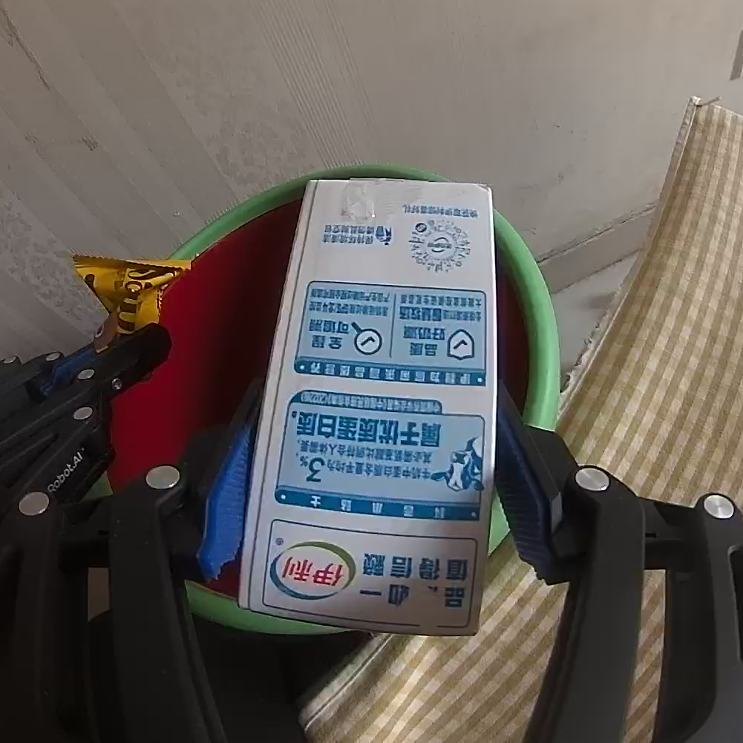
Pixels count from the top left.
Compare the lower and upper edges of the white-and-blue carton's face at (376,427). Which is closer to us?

lower

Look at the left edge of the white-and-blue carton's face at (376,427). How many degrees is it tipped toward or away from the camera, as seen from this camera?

7 degrees away

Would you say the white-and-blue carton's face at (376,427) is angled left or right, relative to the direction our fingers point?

left

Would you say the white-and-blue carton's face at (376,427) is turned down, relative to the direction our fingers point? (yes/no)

no

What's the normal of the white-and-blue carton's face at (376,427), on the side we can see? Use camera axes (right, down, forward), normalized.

(-0.14, -0.28, -0.95)

